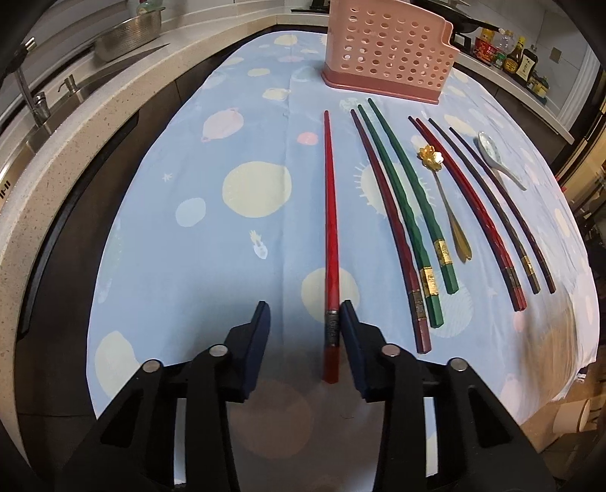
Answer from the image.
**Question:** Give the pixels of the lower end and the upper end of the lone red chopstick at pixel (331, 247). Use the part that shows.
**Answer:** (330, 383) and (325, 111)

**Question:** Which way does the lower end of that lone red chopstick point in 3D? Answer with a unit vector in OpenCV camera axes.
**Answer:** x=-0.04, y=0.89, z=-0.46

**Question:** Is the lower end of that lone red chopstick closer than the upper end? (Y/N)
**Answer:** Y

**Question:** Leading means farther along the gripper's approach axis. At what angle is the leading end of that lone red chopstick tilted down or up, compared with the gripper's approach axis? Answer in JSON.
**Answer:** {"direction": "up", "degrees": 47}

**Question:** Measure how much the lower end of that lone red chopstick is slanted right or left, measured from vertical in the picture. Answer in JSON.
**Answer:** {"direction": "right", "degrees": 1}

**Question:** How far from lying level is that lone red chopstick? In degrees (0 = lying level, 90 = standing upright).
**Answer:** 0°

